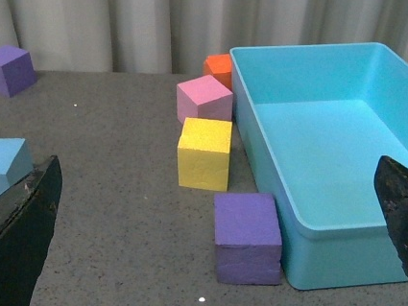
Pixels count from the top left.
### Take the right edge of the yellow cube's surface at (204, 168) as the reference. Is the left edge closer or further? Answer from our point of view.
Further

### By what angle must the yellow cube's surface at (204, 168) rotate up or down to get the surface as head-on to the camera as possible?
Turn it up by 44°

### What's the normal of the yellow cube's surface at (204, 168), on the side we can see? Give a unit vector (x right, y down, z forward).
(-0.14, 0.67, -0.73)

